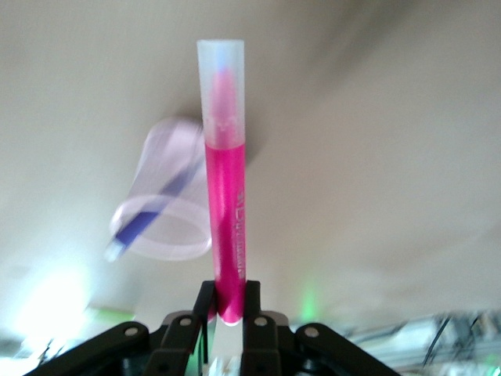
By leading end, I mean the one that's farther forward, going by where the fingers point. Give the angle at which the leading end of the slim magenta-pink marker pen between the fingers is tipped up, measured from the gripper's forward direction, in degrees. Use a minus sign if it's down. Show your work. Ends: lower (x=230, y=324); upper (x=223, y=40)
Axis, upper to lower (right, down, forward): (-0.01, 0.90, 0.44)
Fingers: (0.00, -0.11, 0.99)
Result: -70
